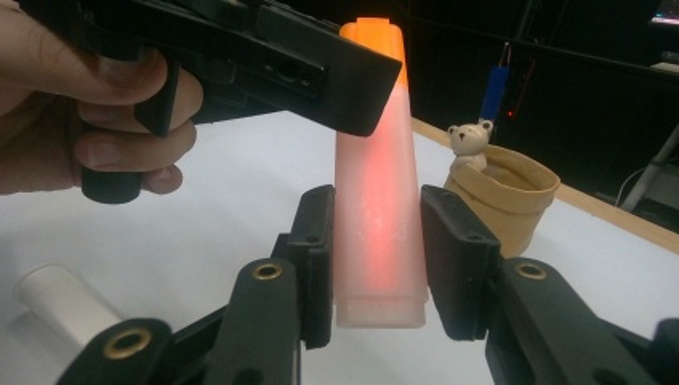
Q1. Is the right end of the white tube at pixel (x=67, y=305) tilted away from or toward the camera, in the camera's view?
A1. toward the camera

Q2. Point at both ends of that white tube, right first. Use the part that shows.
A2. (x=101, y=337) and (x=31, y=271)

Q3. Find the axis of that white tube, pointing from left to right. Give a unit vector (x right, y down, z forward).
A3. x=0.84, y=0.44, z=-0.32

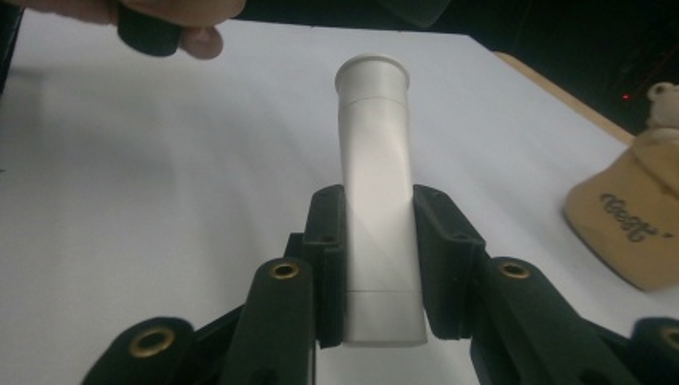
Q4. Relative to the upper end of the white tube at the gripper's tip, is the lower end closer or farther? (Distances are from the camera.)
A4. closer

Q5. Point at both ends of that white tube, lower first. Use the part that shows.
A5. (x=391, y=346) and (x=369, y=54)

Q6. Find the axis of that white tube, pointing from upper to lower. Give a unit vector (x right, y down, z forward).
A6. x=0.02, y=0.89, z=-0.45

